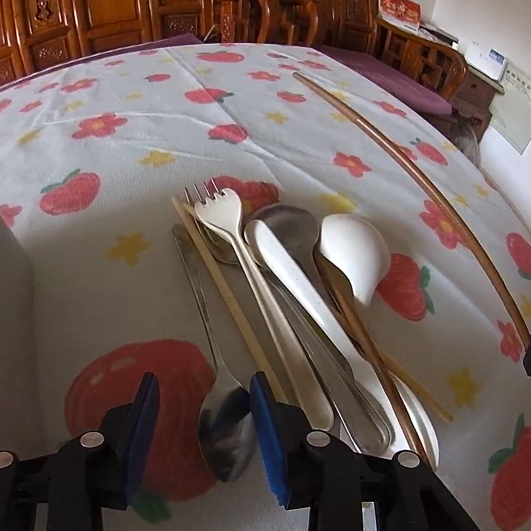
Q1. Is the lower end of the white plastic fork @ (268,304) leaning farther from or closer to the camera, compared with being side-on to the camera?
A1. closer to the camera

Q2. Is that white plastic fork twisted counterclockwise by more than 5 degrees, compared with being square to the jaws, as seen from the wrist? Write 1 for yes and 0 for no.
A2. 1

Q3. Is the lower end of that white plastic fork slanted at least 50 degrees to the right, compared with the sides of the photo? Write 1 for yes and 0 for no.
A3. 0

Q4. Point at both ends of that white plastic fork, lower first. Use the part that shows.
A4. (325,431) and (204,181)

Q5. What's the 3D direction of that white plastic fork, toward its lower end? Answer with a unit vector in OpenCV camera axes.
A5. (0.45, 0.87, -0.23)

